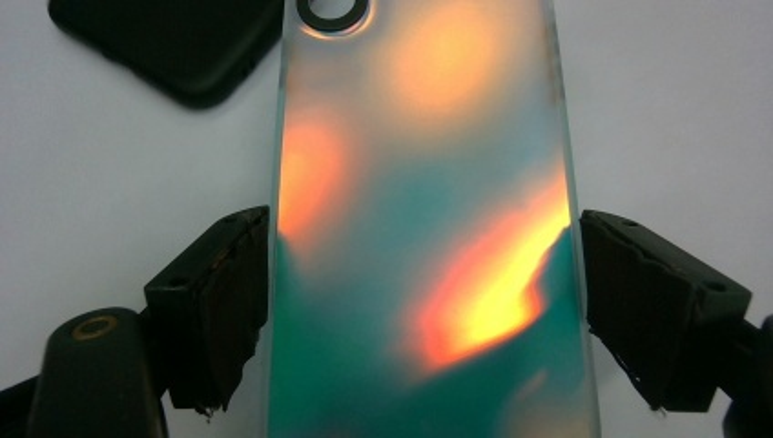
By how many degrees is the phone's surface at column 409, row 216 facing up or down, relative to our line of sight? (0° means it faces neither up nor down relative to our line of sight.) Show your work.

Normal (right, down, forward): x=-0.01, y=-0.22, z=-0.97
Result: 13° up.

